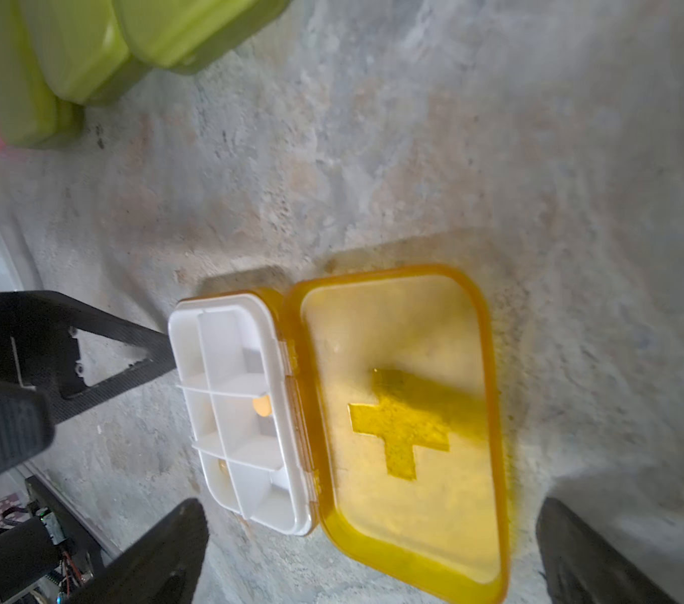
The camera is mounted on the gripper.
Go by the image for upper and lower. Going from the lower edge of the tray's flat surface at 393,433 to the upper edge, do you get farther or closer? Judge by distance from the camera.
Closer
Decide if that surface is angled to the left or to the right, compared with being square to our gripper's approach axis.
Left
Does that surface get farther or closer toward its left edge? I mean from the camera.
Farther
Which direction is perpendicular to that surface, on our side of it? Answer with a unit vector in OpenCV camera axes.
(-0.58, 0.19, -0.79)
